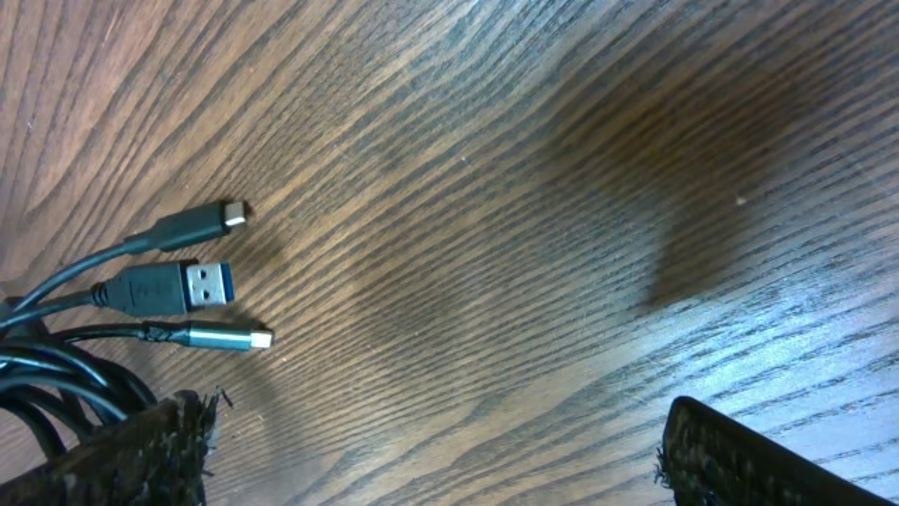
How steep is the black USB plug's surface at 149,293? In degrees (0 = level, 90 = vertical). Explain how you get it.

Normal (right, down, forward): [-0.30, 0.29, -0.91]
Up: [-0.34, 0.40, -0.85]
Result: 7 degrees

